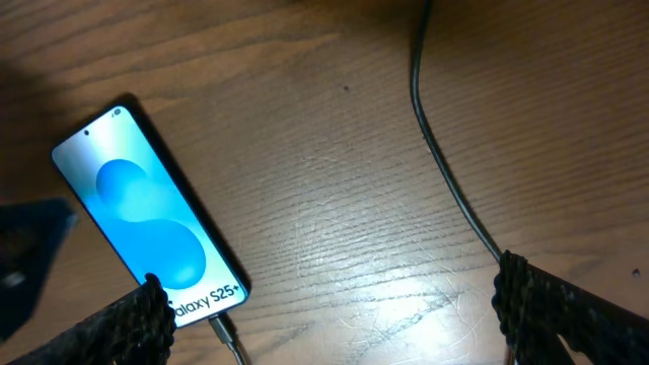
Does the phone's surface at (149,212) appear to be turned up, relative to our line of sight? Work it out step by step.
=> Normal (right, down, forward): x=-0.11, y=0.27, z=-0.96
Result: No.
